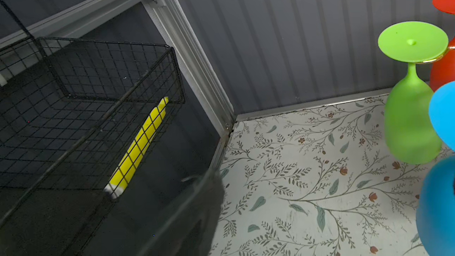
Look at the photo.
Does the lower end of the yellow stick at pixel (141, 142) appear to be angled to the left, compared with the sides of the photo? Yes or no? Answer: Yes.
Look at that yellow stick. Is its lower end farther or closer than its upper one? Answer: Closer.
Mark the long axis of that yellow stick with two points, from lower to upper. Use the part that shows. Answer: (110, 197) and (166, 97)
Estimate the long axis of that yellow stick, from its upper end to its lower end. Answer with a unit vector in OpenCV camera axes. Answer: [-0.17, 0.80, -0.57]
